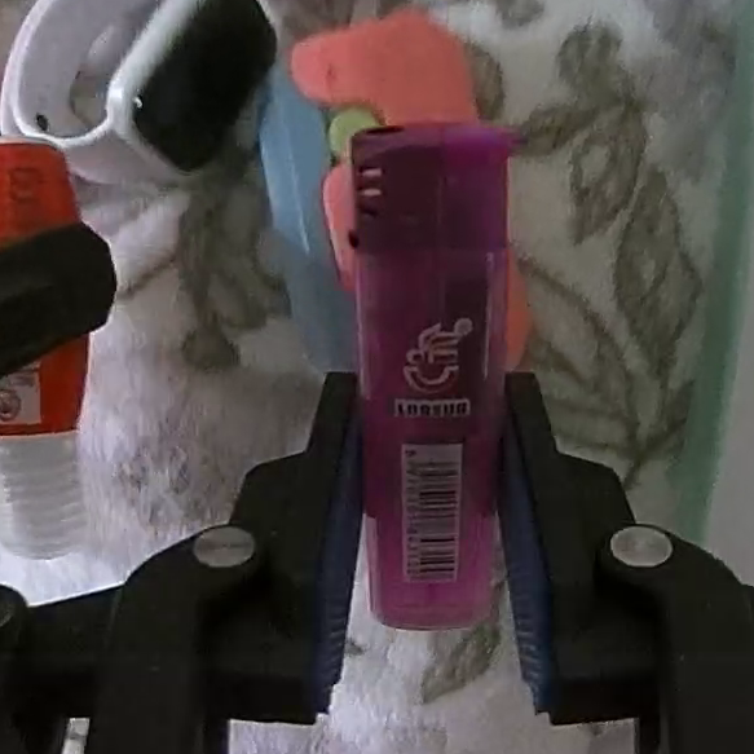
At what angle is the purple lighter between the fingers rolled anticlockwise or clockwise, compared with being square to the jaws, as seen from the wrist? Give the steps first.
Ends: lower <427, 628>; upper <433, 124>
Axis, upper to lower (right, down, forward): (0.02, 0.87, 0.49)
Fingers: (0.05, -0.48, 0.88)
Result: 0°.

